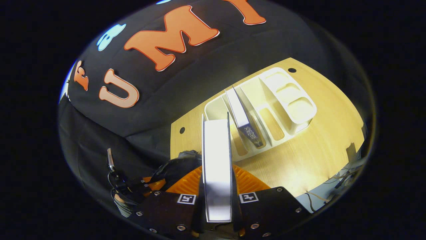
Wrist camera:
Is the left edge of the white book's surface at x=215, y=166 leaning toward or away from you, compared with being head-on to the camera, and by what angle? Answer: Away by 5°
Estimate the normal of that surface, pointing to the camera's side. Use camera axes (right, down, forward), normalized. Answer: x=-0.11, y=-0.41, z=-0.91
